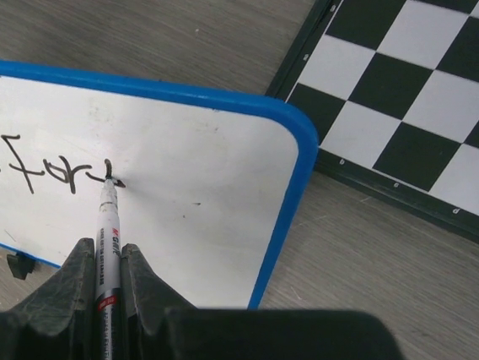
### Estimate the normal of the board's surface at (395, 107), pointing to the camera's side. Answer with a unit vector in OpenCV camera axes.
x=-0.06, y=-0.05, z=-1.00

